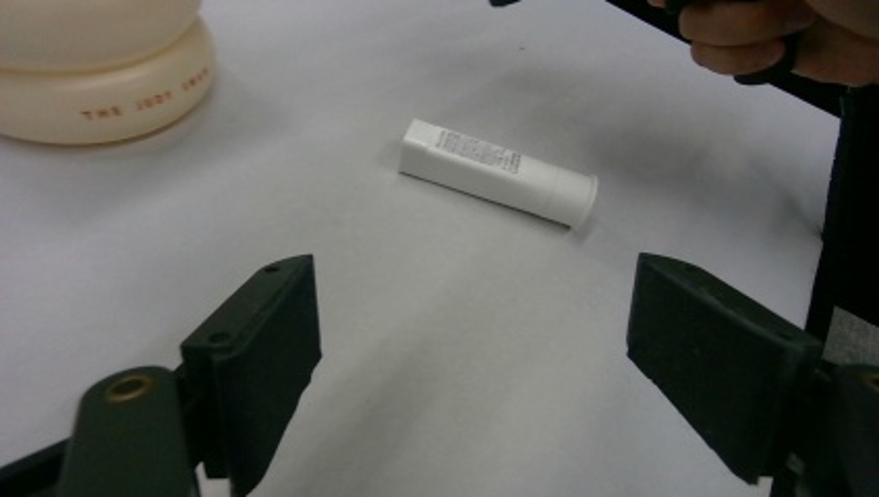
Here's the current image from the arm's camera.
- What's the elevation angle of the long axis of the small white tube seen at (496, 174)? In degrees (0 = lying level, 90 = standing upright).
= 4°.
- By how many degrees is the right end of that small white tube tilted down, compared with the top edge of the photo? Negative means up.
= 18
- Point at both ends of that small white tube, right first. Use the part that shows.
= (592, 206) and (402, 144)
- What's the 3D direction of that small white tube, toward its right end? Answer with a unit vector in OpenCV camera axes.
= [0.95, 0.32, -0.06]
